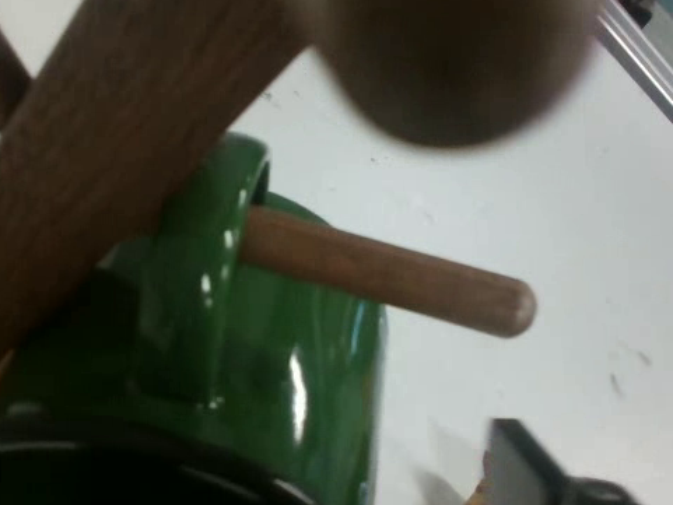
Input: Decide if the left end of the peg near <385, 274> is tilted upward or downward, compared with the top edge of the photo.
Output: Upward.
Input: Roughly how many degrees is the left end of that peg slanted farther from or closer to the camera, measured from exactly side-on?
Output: 4 degrees farther from the camera.
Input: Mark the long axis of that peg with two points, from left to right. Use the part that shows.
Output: <246, 232> and <533, 319>
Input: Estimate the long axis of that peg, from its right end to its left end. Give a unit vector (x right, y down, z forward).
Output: (-0.95, -0.29, 0.14)
